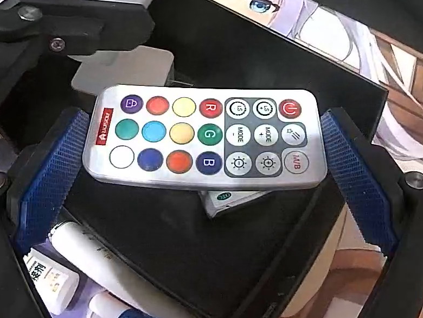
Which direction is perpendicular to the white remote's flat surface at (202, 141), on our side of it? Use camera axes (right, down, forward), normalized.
(0.02, -0.38, -0.92)
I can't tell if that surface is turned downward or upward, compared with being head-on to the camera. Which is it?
Upward.
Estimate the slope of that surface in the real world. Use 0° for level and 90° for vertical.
3 degrees.
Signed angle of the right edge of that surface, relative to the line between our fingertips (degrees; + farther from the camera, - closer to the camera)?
0
